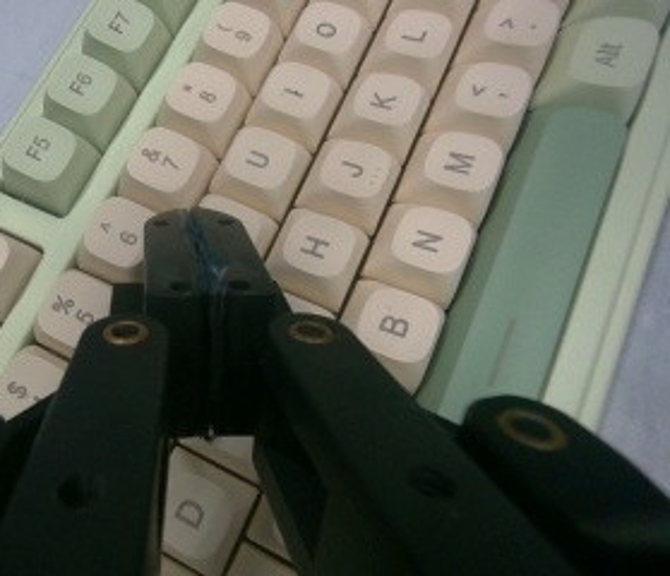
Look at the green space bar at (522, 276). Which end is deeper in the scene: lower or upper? The upper end
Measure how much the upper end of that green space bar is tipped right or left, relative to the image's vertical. Right by 23°
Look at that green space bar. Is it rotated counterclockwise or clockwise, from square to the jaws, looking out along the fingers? Clockwise
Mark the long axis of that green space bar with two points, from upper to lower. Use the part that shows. (592, 108) and (460, 423)
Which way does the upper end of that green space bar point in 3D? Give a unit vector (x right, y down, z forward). x=0.41, y=-0.83, z=0.37
